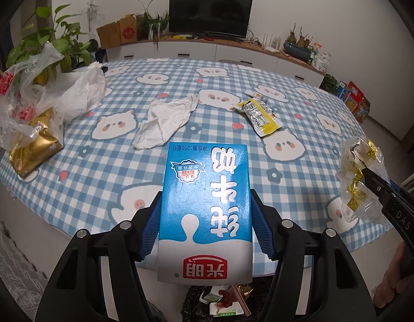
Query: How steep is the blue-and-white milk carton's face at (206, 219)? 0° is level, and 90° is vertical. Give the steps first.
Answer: Normal (right, down, forward): (0.01, -0.45, -0.89)
Up: (0.09, -0.56, -0.82)
Result: 9 degrees
